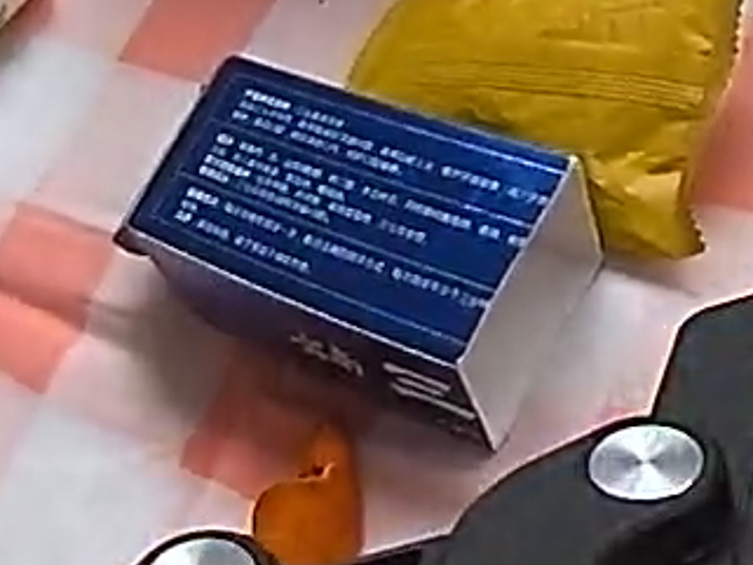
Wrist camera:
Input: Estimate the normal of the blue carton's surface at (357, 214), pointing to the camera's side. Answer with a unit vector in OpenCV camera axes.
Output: (-0.43, -0.41, -0.80)
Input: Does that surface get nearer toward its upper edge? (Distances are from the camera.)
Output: No
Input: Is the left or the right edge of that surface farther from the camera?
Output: Left
